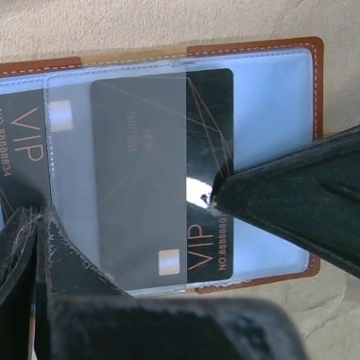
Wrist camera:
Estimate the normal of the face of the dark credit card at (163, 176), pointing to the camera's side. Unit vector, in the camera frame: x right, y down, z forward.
(0.41, 0.26, -0.87)

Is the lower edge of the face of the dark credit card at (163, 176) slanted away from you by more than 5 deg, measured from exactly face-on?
Yes.

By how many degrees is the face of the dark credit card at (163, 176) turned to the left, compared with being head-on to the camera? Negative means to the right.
-23

